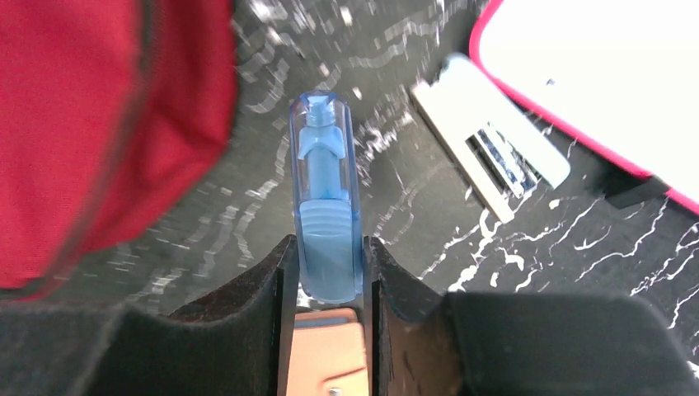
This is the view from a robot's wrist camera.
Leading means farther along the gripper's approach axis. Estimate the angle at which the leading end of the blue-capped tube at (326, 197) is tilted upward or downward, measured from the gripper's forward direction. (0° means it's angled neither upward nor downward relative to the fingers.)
50 degrees up
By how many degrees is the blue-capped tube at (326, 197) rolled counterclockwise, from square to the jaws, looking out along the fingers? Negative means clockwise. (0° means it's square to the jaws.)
5
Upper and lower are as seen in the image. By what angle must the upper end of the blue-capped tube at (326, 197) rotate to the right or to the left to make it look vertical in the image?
Turn it 5 degrees right
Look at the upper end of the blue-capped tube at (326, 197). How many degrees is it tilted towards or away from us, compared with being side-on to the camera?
10 degrees towards
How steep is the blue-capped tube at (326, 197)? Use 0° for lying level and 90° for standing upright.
3 degrees
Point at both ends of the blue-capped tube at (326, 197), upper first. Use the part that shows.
(318, 90) and (335, 303)
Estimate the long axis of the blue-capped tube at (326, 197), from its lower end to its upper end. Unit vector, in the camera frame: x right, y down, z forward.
[-0.07, -0.98, -0.16]
